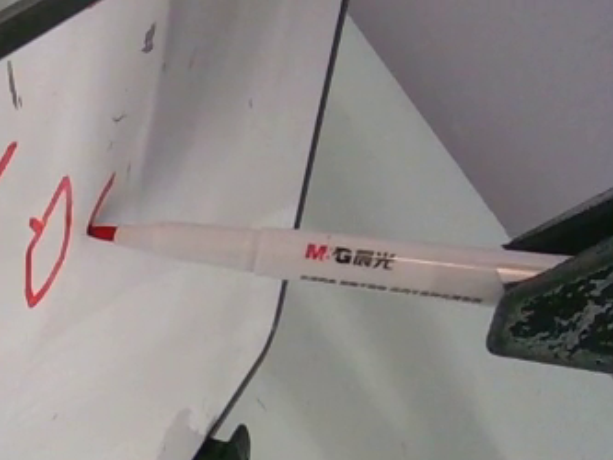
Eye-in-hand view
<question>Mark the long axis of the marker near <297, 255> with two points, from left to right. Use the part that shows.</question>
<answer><89, 229> and <556, 286></answer>
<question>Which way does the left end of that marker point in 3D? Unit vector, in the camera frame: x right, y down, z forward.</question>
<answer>[-0.98, -0.17, 0.08]</answer>
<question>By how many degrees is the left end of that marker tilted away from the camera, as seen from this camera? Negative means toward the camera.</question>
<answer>5</answer>
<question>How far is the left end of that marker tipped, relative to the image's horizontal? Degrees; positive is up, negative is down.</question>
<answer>7</answer>
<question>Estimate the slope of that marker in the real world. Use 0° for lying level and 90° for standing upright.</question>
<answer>40°.</answer>
